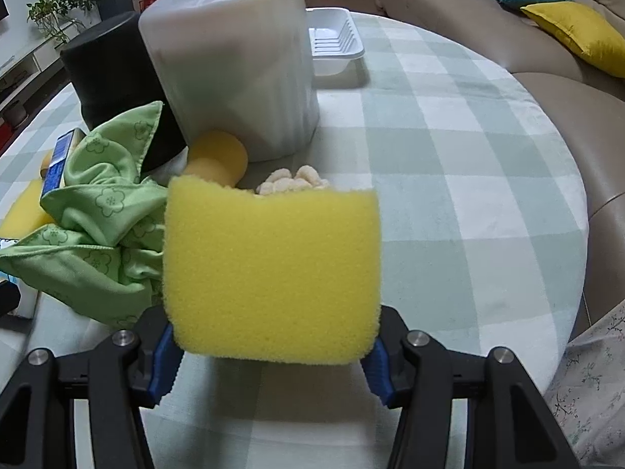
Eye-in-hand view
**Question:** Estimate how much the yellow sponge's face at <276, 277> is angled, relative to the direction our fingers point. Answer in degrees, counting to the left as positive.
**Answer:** 6

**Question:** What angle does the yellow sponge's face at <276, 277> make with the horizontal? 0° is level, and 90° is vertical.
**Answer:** 31°.

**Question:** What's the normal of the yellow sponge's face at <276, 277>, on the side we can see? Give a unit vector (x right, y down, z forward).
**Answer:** (0.05, -0.06, -1.00)

